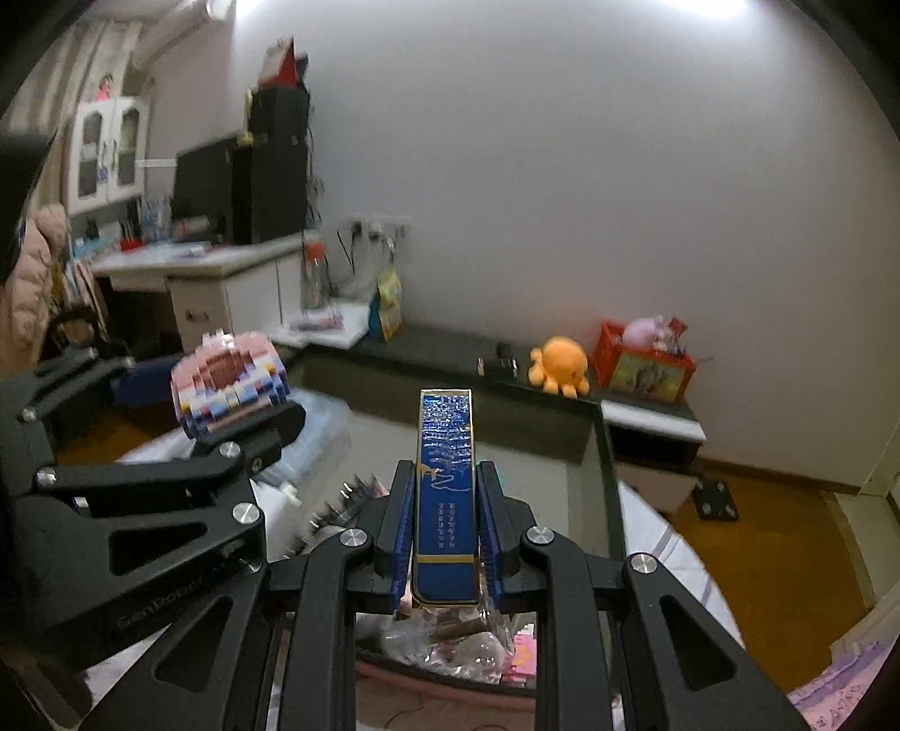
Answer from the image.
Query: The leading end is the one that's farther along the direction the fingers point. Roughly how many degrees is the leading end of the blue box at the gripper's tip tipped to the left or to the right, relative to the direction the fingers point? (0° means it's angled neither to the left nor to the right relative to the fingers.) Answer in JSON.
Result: {"direction": "right", "degrees": 3}
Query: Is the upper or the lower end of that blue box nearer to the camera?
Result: the lower end
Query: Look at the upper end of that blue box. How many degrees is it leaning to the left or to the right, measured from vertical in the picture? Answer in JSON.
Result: {"direction": "right", "degrees": 2}
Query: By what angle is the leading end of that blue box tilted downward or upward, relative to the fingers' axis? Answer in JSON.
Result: {"direction": "up", "degrees": 34}
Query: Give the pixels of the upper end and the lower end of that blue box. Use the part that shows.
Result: (449, 389) and (441, 605)
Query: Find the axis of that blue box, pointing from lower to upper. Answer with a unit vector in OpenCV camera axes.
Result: (0.02, -0.72, 0.70)
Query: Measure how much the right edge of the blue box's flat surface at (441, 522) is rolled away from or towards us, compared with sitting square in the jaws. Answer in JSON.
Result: {"direction": "none", "degrees": 0}
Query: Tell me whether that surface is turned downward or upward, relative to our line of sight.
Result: up
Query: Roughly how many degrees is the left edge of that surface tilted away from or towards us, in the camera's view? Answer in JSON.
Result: {"direction": "towards", "degrees": 1}
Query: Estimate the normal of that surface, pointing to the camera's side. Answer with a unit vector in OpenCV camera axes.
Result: (0.03, -0.70, -0.71)
